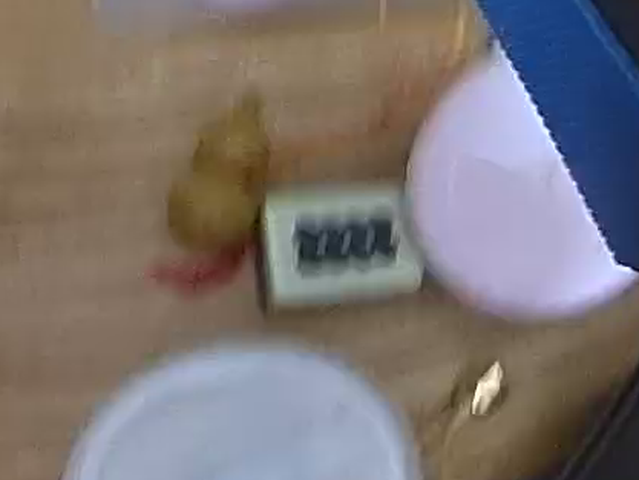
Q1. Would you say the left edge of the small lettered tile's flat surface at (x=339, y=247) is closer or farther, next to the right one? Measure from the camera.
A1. closer

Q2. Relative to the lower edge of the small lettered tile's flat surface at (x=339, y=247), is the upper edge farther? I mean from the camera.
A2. yes

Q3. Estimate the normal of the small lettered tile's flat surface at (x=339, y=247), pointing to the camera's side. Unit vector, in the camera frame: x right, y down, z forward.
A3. (0.24, -0.27, -0.93)

